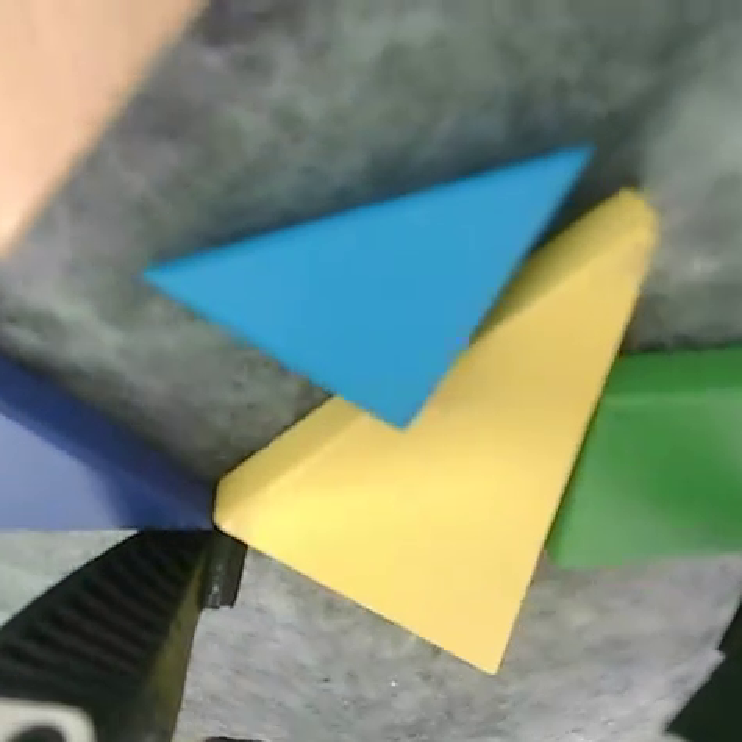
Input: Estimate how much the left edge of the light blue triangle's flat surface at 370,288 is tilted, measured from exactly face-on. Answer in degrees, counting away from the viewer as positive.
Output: -2
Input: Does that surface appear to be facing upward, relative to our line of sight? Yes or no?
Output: No
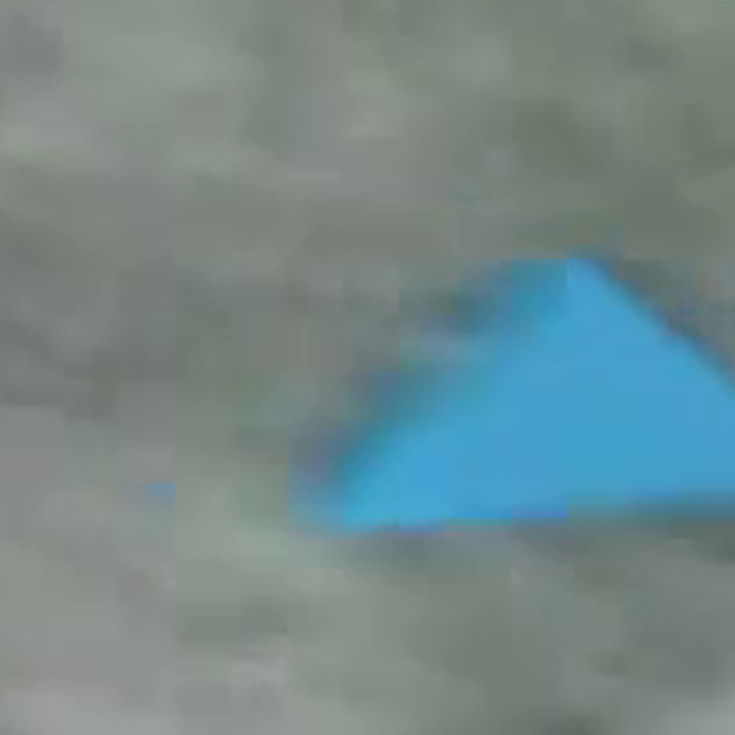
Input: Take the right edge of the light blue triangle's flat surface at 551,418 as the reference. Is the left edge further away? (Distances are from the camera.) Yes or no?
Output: No
